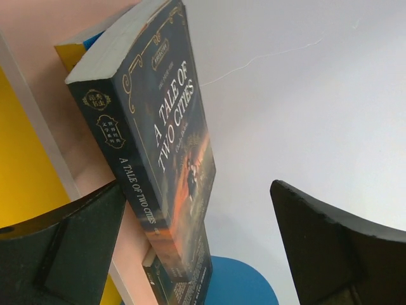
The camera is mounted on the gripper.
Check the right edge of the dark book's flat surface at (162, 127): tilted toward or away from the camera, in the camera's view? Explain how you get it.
Normal (right, down, forward): [0.97, 0.04, -0.24]
Result: away from the camera
